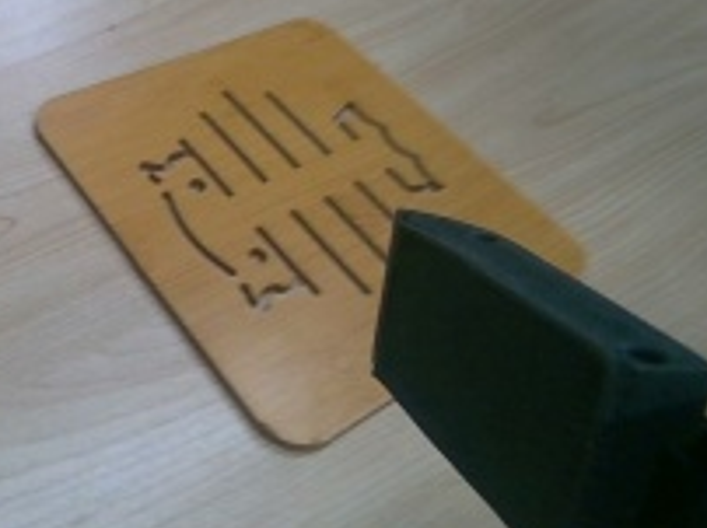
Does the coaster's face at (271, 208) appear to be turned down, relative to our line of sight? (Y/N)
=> N
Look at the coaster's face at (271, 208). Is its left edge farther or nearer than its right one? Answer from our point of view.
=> Nearer.
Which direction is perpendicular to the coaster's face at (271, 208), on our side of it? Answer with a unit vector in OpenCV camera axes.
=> (0.41, -0.56, -0.72)
